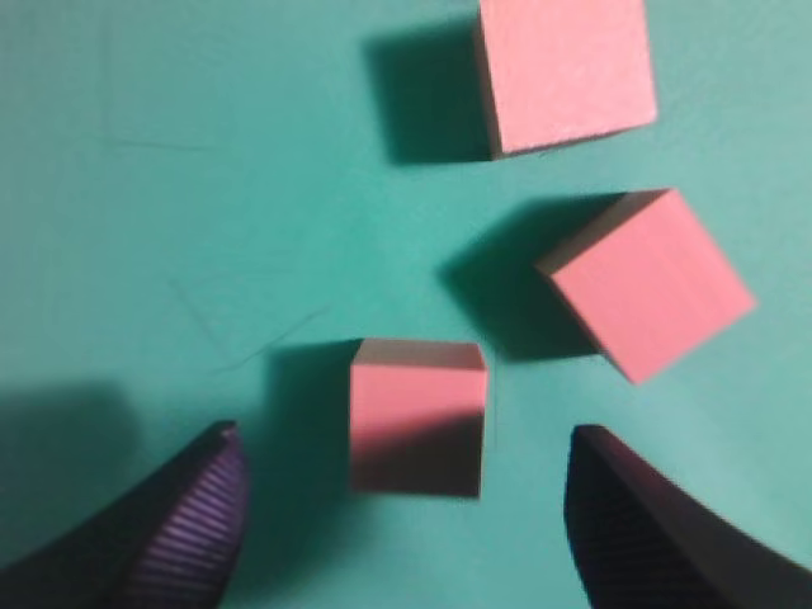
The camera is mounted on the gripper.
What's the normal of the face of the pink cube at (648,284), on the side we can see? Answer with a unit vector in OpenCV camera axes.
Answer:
[-0.09, 0.20, -0.98]
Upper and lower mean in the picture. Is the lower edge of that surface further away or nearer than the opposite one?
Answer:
Further away.
